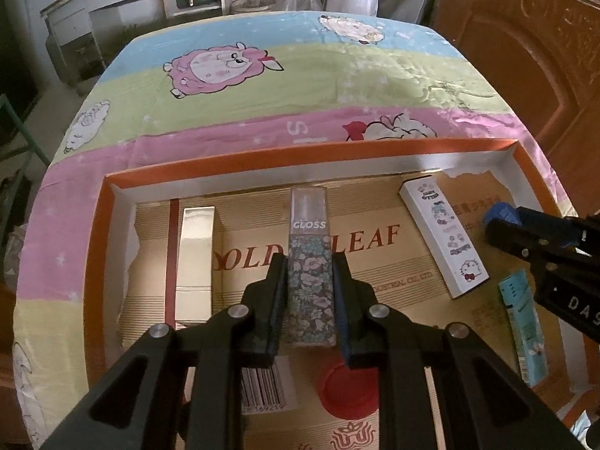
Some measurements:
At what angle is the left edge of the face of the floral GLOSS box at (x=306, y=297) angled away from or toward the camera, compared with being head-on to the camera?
away from the camera by 1°

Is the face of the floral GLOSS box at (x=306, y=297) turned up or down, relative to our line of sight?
up

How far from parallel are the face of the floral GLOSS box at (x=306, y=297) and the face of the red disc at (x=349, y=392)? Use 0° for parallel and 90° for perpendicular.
13°

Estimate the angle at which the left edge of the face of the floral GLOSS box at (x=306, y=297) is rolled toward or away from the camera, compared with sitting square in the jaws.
away from the camera by 1°

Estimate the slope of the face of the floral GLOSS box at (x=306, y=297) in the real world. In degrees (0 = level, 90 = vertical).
5°

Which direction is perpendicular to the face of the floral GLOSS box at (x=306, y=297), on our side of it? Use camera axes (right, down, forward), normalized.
(-0.03, -0.50, -0.87)

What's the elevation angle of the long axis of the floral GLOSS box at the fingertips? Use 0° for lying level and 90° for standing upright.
5°

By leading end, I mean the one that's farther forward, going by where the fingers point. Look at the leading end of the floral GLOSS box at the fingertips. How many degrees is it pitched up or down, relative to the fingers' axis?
up by 36°

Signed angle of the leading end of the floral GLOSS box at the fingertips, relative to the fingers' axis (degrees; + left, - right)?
2

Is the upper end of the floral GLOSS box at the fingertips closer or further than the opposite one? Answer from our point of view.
further

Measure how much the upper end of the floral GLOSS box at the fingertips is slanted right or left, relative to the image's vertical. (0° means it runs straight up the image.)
left by 2°

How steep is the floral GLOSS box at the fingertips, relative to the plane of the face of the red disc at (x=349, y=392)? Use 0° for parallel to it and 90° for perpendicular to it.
14°

